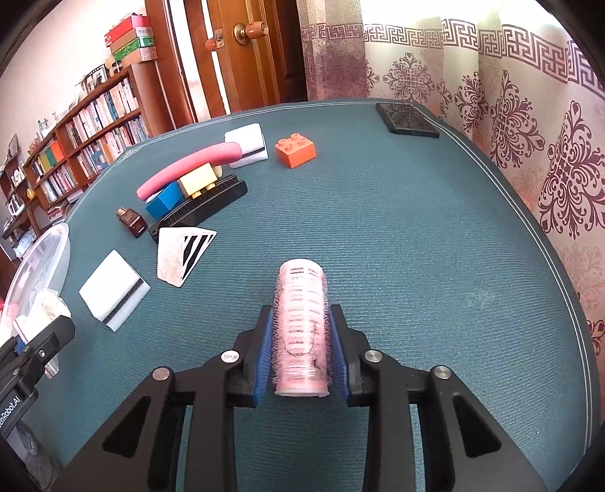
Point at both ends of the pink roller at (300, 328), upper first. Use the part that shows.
(300, 258) and (300, 397)
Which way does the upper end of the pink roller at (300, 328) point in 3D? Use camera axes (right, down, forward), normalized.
x=-0.01, y=-0.75, z=0.66
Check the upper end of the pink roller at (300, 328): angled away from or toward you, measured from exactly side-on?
Away from me.
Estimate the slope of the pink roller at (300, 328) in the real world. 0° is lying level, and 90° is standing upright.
0 deg.
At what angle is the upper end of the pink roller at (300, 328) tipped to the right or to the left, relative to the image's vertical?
0 deg.
